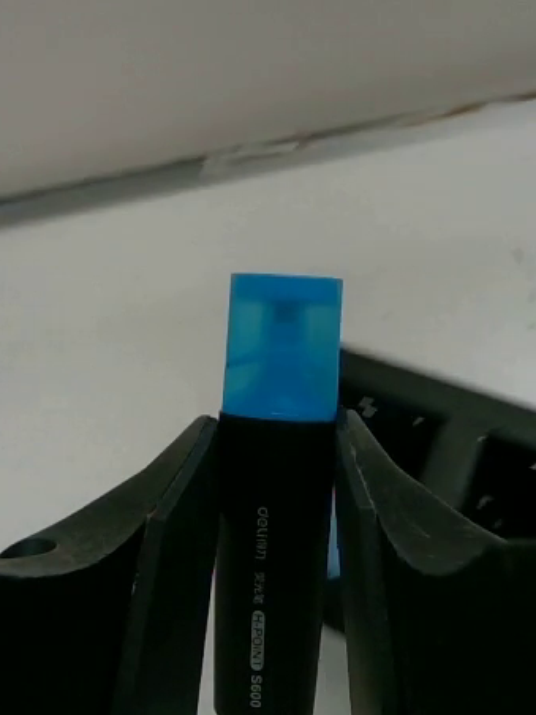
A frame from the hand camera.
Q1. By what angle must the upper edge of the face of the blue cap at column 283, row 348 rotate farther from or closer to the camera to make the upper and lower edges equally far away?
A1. Turn it 5 deg closer to the camera

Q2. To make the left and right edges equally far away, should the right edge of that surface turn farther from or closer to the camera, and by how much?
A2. Turn it 4 deg farther from the camera

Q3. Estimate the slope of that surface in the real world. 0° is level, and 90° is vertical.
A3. 25 deg

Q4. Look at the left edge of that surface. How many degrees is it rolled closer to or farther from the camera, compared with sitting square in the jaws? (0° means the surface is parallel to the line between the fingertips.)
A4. 1 deg farther

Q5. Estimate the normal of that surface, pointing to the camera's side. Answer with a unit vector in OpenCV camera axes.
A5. x=-0.09, y=-0.08, z=-0.99

